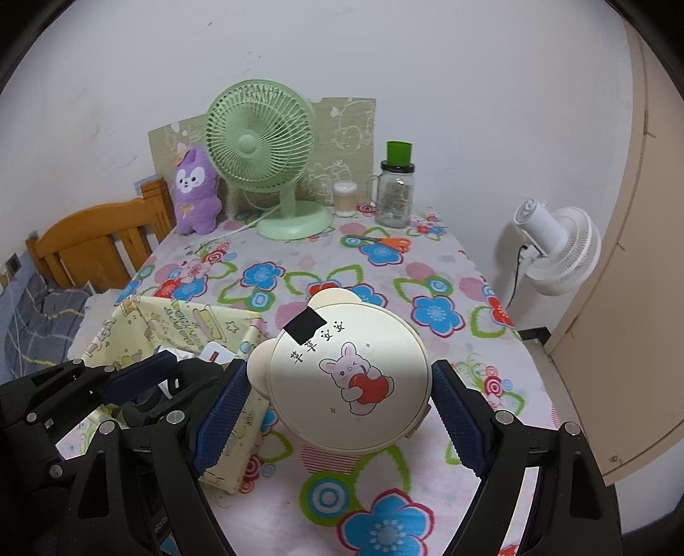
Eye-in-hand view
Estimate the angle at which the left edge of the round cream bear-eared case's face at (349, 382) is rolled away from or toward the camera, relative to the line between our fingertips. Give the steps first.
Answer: Normal (right, down, forward): [0.01, -0.65, -0.76]
Line between the fingertips: [1.00, 0.00, 0.01]
Result: 0 degrees.
